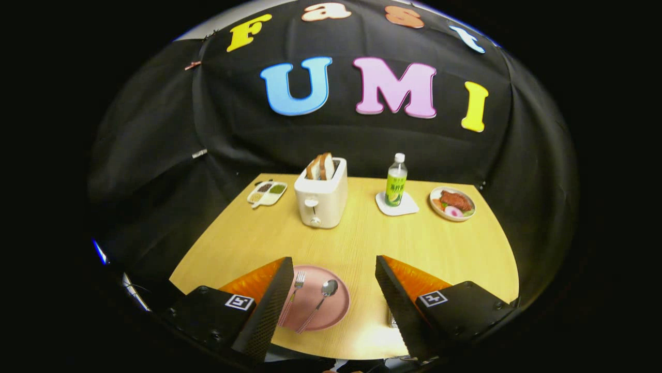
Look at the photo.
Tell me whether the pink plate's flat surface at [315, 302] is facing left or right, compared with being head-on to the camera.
Left.
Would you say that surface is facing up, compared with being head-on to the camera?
Yes.
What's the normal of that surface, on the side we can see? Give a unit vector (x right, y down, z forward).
[-0.11, -0.83, -0.54]
